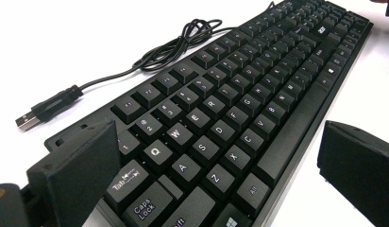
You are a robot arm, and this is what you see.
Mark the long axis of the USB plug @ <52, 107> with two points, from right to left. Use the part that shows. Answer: <80, 89> and <19, 127>
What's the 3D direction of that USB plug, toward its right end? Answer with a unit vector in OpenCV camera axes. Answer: (0.65, -0.62, 0.44)
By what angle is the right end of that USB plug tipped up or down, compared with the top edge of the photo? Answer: 32° up
